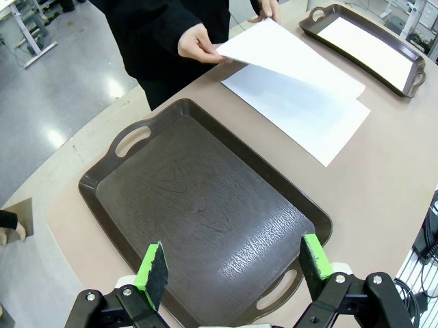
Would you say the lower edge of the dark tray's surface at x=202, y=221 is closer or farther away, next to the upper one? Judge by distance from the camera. closer
